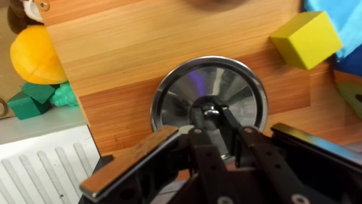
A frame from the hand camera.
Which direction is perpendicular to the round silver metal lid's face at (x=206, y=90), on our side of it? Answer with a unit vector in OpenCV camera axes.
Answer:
(0.01, 0.36, -0.93)
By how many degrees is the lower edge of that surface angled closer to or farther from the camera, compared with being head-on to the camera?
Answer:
18° farther from the camera
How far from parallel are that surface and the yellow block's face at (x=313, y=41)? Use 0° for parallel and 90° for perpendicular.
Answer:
3°
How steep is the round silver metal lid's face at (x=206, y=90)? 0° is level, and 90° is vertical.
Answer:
2°
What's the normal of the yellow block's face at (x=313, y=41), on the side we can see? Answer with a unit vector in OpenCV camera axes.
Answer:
(0.00, 0.30, -0.95)
